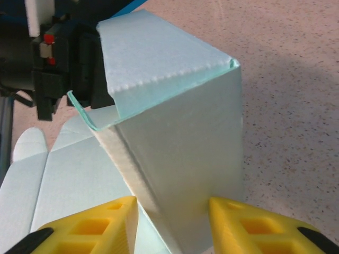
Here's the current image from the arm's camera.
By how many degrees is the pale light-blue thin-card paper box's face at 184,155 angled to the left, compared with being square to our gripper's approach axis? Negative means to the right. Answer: -22
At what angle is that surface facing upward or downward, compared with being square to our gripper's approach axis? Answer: Down by 4 degrees
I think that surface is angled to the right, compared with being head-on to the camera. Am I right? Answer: Yes
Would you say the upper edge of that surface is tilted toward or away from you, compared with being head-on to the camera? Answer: Toward
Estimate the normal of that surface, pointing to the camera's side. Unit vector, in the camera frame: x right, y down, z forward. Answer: (0.36, 0.46, -0.81)
